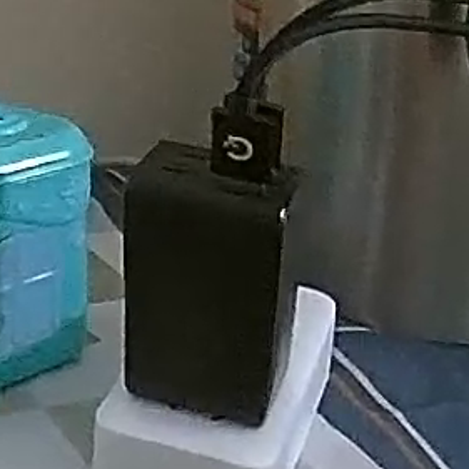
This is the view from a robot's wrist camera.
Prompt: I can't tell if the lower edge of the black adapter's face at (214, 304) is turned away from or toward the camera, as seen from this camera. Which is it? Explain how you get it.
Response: Normal (right, down, forward): x=-0.18, y=0.39, z=-0.90
Result: Away.

